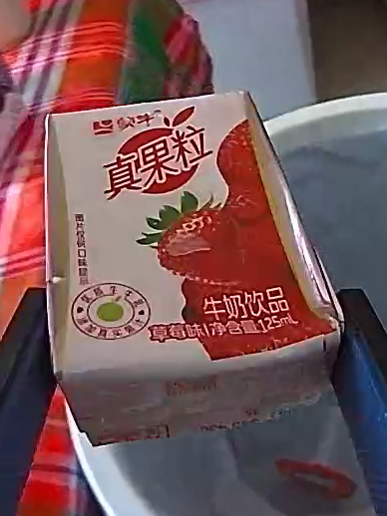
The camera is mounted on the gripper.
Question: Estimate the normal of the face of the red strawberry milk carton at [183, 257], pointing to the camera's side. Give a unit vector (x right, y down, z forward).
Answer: x=-0.03, y=-0.57, z=-0.82

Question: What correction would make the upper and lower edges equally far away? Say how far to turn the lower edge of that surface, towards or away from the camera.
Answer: Turn it away from the camera by 35°

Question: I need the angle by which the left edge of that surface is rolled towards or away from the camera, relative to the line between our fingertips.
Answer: Away from the camera by 2°

